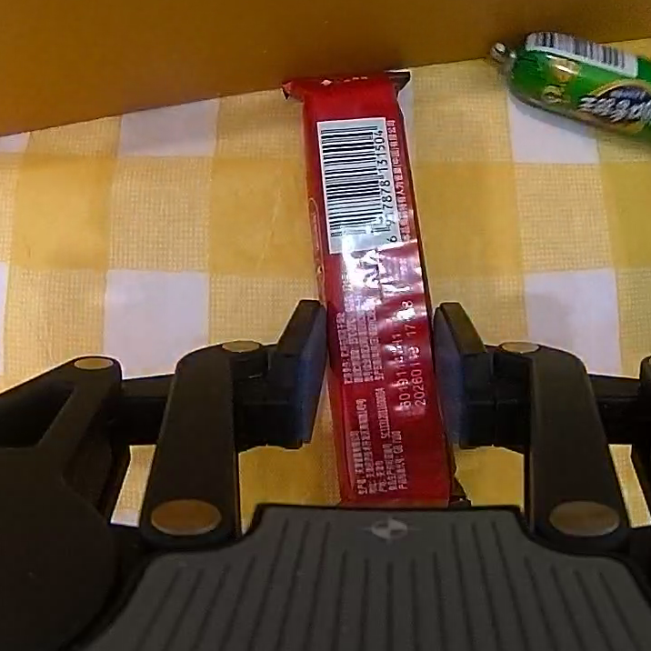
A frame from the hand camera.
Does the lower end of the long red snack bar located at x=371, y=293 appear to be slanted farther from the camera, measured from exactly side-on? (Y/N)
N
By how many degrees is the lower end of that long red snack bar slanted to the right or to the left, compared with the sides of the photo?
Right by 7°
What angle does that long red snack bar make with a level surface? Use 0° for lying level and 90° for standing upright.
7°
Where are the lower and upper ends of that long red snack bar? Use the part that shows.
x=399, y=509 and x=346, y=75
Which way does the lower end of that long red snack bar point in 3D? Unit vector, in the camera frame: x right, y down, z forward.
x=0.09, y=0.97, z=-0.23
